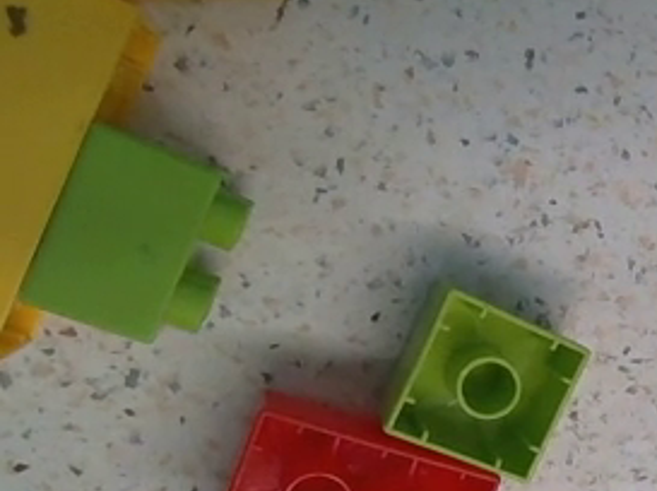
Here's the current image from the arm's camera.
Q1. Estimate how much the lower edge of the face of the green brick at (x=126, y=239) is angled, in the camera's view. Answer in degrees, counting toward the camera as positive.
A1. -4

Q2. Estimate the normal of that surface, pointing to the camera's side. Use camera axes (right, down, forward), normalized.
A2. x=0.02, y=0.07, z=-1.00

